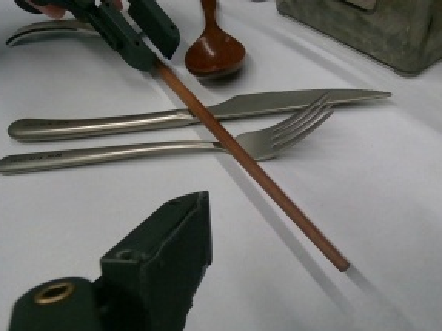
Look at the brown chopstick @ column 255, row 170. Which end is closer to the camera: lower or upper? the lower end
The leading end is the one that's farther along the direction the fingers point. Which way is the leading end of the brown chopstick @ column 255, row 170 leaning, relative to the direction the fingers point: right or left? left
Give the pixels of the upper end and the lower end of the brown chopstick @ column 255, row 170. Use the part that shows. column 154, row 62 and column 346, row 269
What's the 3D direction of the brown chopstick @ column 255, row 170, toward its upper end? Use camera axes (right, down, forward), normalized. x=-0.49, y=-0.58, z=0.65
